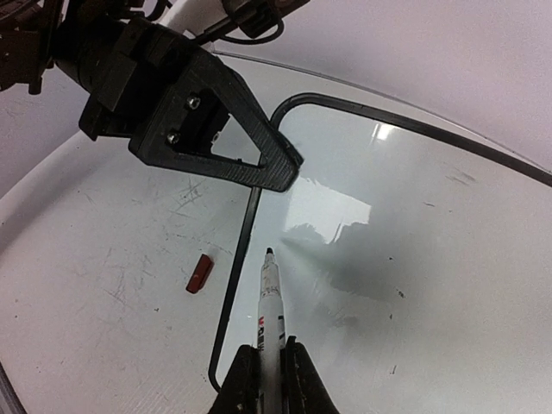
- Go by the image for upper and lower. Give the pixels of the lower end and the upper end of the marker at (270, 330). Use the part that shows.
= (271, 413) and (270, 247)
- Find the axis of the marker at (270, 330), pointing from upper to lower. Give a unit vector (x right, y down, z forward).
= [0.02, 0.44, -0.90]
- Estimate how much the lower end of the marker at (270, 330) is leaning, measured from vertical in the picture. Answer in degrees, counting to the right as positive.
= 0
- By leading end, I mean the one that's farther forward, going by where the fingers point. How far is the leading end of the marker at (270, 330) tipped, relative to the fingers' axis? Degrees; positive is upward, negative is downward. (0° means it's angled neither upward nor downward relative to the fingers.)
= 0
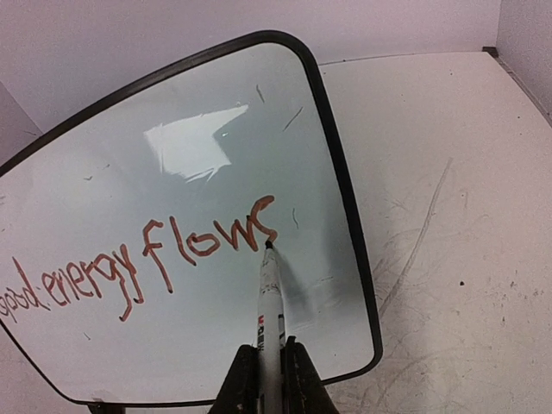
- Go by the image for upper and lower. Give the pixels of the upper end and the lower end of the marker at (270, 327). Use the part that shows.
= (269, 241) and (271, 413)
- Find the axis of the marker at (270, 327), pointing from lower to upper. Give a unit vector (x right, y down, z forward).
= [-0.03, -0.34, 0.94]
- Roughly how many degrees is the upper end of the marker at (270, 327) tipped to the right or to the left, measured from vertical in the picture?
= To the left by 1 degree.
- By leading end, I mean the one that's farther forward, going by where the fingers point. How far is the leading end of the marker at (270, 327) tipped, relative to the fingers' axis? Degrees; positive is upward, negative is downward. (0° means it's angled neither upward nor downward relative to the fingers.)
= -6
